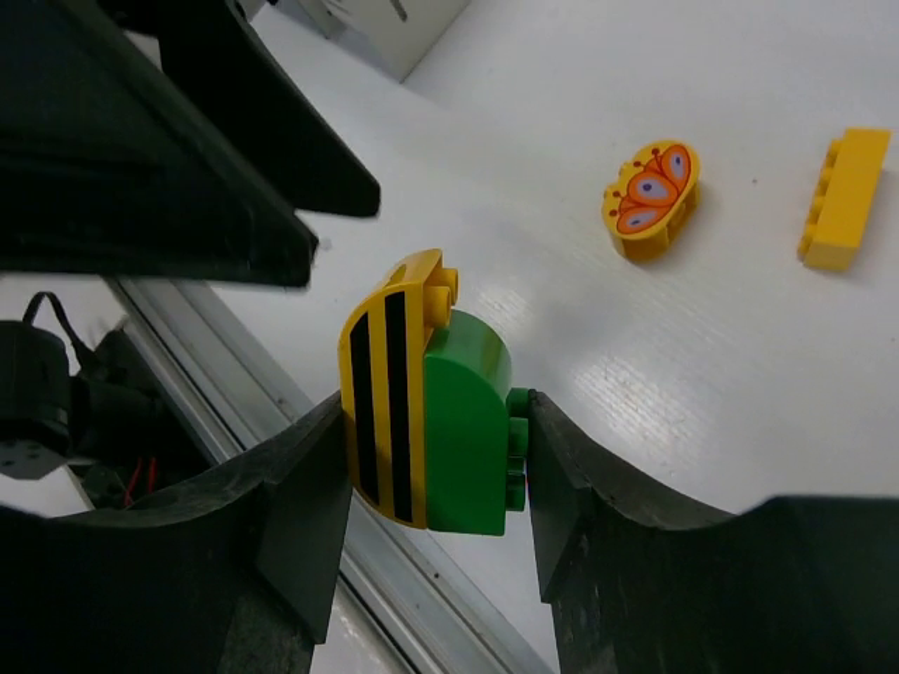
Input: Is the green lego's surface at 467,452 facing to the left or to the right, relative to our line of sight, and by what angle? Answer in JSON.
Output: {"direction": "left", "degrees": 7}
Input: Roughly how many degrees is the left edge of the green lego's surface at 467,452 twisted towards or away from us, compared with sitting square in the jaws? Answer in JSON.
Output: {"direction": "away", "degrees": 6}
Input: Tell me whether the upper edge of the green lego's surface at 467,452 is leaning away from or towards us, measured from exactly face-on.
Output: towards
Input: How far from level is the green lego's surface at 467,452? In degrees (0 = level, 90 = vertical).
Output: 39 deg
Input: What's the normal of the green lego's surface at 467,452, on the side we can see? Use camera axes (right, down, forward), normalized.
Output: [-0.13, 0.35, -0.93]
